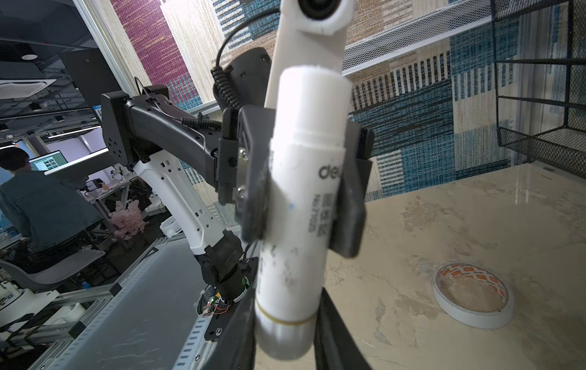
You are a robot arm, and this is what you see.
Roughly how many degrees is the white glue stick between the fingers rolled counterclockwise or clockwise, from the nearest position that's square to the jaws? 7 deg clockwise
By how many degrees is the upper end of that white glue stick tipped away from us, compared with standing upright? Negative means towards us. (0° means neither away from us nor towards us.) 7
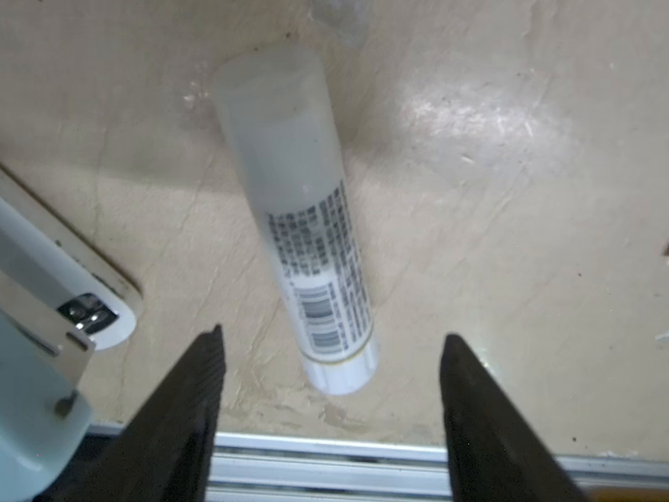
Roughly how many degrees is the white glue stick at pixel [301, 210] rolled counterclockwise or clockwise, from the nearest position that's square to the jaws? 12 deg counterclockwise
